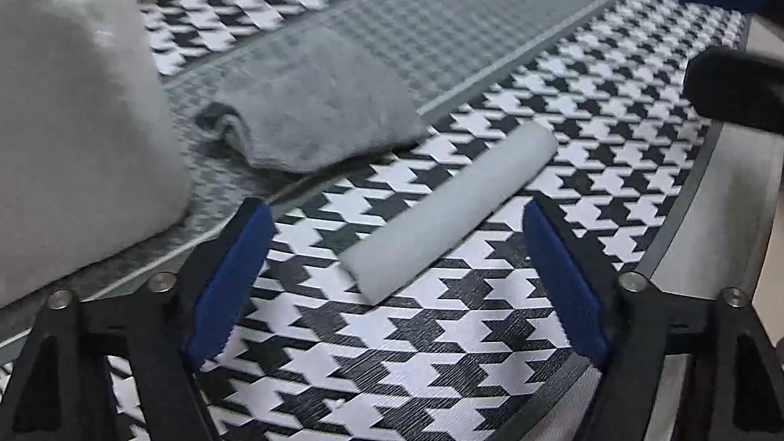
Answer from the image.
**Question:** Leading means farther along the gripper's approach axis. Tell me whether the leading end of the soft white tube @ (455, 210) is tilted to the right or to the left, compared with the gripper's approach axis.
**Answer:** to the right

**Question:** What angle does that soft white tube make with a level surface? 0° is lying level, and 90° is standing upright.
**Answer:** 2°

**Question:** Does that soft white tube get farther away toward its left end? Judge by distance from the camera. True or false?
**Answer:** false

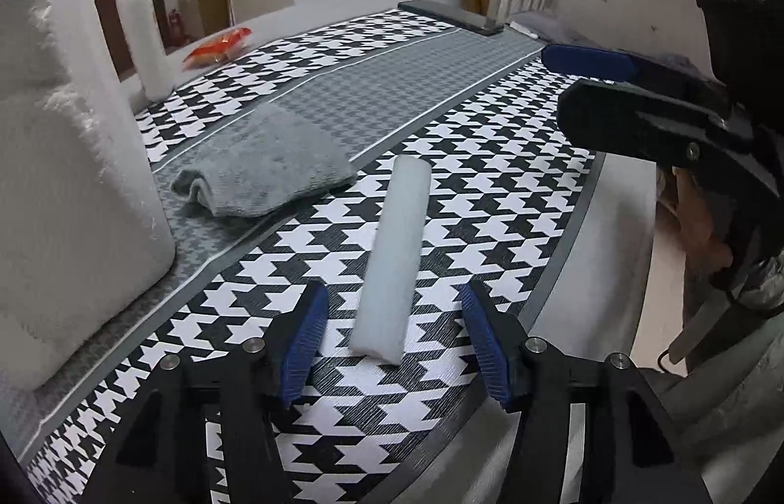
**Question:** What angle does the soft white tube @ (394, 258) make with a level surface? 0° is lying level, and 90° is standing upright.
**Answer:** 2°

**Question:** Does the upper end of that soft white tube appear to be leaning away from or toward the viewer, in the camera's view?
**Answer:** away from the viewer

